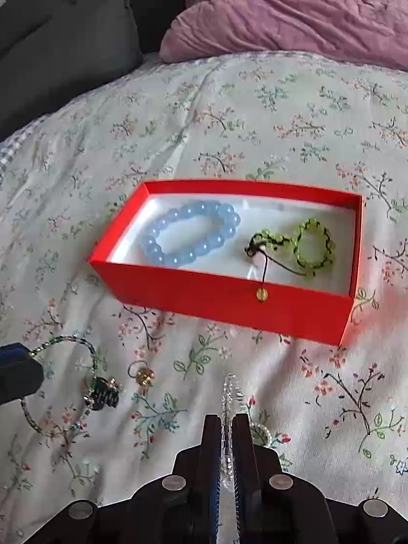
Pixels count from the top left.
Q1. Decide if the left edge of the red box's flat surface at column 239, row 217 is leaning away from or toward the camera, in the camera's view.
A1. Away.

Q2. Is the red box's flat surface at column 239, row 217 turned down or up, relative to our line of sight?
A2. Up.

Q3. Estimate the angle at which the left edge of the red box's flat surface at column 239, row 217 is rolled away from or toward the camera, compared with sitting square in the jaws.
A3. Away by 11 degrees.

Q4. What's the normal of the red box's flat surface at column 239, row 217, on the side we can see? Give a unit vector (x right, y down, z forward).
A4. [-0.26, -0.54, -0.80]

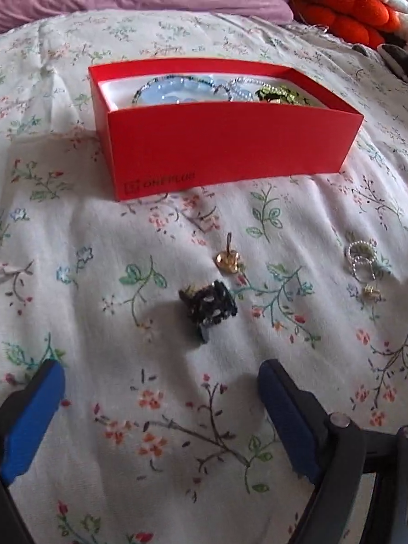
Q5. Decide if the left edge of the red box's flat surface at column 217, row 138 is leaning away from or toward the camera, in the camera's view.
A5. Toward.

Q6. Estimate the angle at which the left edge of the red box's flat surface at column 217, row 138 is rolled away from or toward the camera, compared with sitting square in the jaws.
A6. Toward by 17 degrees.

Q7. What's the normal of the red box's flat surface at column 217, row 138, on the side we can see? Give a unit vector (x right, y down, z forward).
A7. [0.36, 0.81, -0.47]

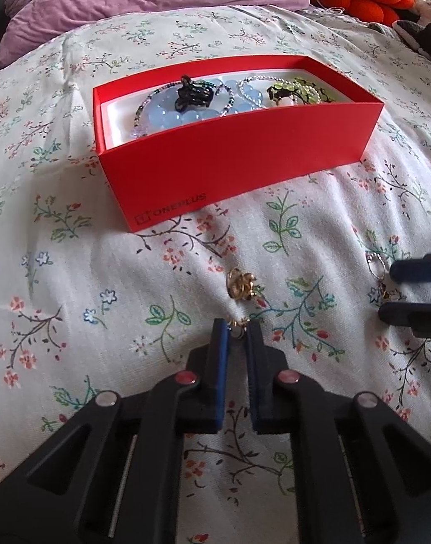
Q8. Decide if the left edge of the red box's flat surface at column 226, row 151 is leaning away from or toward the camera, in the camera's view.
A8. Toward.

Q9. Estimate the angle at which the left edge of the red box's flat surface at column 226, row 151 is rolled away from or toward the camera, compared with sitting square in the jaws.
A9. Toward by 26 degrees.

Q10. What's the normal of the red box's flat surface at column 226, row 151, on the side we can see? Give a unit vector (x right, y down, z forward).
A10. [0.40, 0.81, -0.42]

